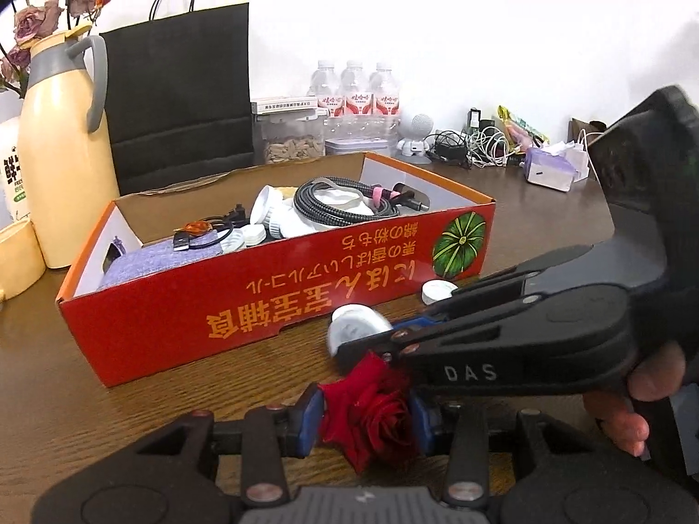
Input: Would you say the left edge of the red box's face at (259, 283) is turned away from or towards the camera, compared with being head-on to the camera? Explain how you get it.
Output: Normal (right, down, forward): x=0.45, y=0.46, z=-0.76
Result: Towards the camera.
